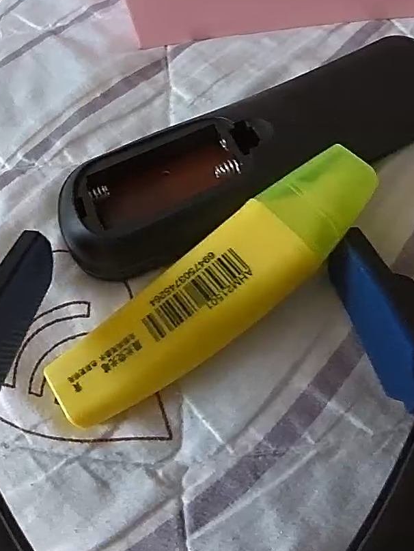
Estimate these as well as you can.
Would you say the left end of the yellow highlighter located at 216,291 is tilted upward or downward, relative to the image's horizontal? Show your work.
Ends: left 58,406; right 361,156
Result: down
